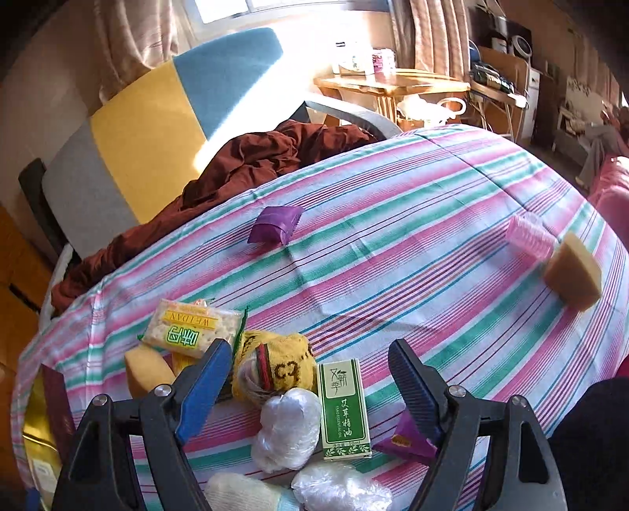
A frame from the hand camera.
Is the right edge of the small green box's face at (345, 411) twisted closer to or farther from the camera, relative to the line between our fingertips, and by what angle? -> 13 degrees closer
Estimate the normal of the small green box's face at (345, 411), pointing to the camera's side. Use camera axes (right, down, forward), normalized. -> (-0.21, -0.65, -0.73)
